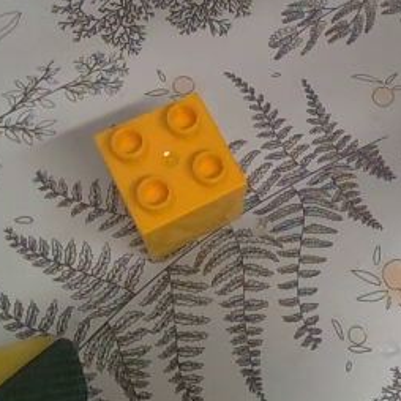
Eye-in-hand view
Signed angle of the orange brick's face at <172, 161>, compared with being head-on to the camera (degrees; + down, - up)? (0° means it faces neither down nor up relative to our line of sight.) -18
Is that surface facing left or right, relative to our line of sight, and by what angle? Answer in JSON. {"direction": "left", "degrees": 3}
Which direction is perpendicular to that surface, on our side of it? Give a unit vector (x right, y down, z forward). [-0.01, -0.24, -0.97]
